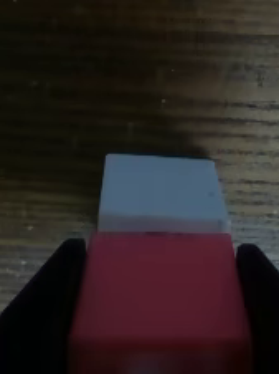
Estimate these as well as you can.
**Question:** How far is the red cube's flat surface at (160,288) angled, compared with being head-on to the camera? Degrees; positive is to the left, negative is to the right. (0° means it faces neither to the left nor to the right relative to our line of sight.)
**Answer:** -4

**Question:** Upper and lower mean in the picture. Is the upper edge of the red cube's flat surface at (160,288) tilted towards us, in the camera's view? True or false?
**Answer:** False

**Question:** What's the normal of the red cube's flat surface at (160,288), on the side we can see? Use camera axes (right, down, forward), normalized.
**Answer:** (0.03, -0.86, -0.51)

